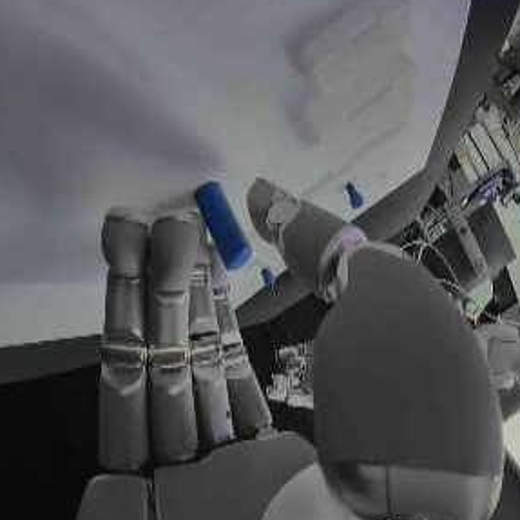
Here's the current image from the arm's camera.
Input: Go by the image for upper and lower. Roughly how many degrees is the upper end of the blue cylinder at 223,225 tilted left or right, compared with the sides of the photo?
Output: 24° left
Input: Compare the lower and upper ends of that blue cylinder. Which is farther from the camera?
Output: Upper
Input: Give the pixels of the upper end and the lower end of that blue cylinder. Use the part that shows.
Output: 205,184 and 241,265
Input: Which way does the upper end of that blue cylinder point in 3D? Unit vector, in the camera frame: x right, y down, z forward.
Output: [-0.49, -0.84, 0.22]
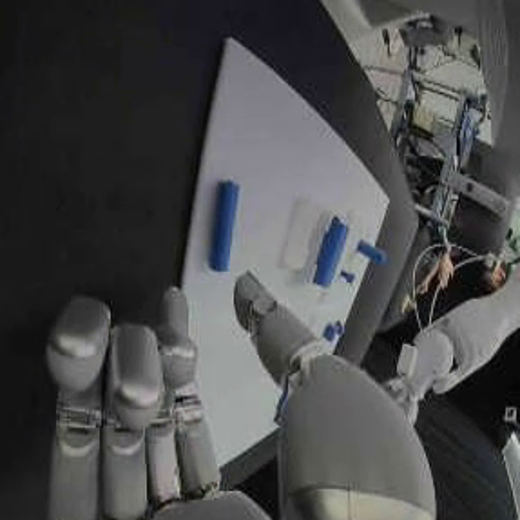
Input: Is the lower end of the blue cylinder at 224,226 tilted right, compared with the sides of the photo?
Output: No
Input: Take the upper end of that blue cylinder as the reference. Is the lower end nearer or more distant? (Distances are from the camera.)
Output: More distant
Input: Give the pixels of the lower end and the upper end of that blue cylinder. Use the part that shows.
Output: 217,271 and 230,181
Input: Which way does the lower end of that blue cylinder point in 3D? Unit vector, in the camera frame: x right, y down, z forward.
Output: [-0.23, 0.94, 0.25]
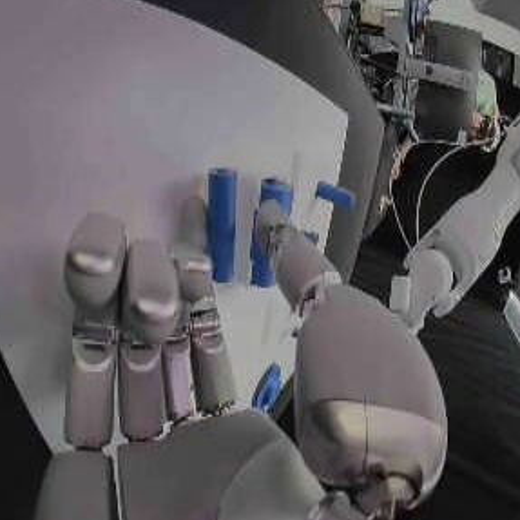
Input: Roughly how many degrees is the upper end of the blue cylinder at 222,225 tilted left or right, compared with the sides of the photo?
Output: 3° left
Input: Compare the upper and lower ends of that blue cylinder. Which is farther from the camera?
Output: Lower
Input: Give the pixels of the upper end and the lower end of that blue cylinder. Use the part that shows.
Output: 220,169 and 225,281
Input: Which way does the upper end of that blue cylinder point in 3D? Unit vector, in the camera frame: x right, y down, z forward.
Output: [0.03, -0.84, -0.54]
